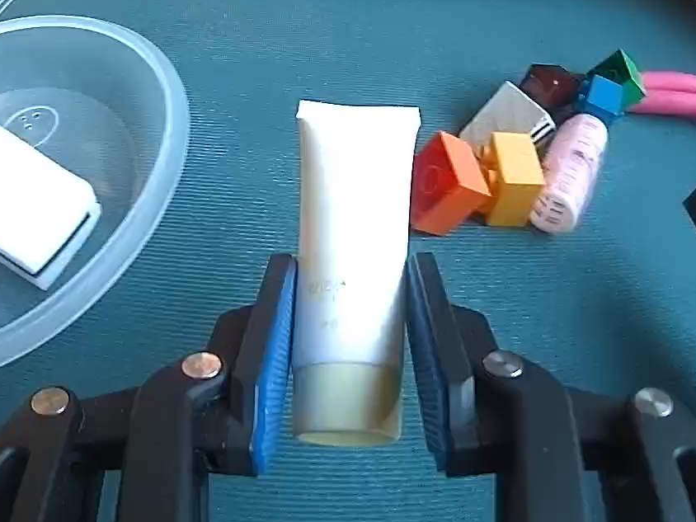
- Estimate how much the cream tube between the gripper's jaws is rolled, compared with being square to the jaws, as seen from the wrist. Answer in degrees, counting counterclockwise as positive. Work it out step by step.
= Ends: upper (363, 104); lower (343, 446)
Axis, lower to upper (right, down, forward): x=0.06, y=-0.97, z=0.23
Fingers: x=-0.01, y=-0.49, z=0.87
Result: -4
